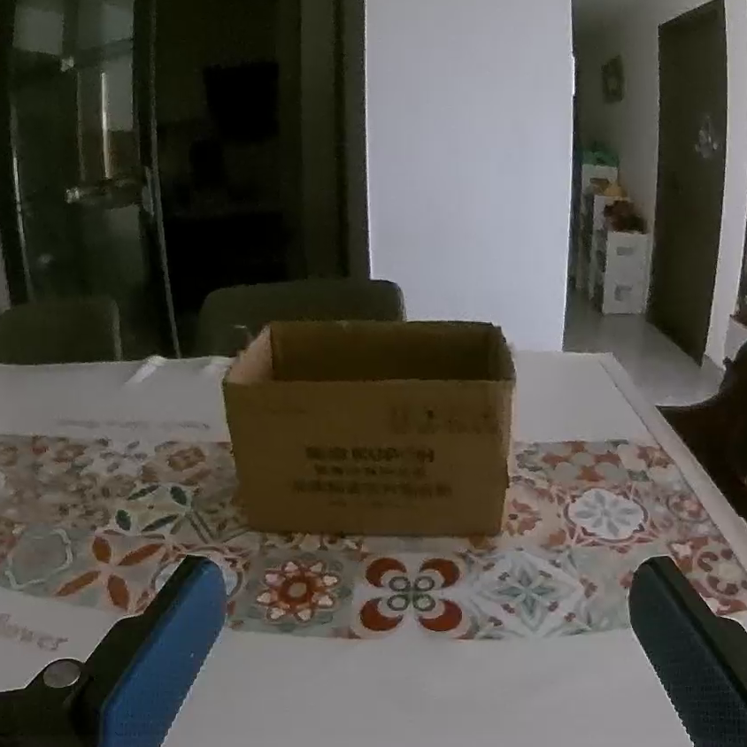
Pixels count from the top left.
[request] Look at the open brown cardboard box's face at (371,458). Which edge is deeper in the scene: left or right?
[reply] Left
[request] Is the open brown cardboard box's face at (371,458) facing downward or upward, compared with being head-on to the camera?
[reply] Down
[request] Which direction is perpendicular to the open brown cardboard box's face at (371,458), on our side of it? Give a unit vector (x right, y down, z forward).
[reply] [-0.12, 0.40, -0.91]
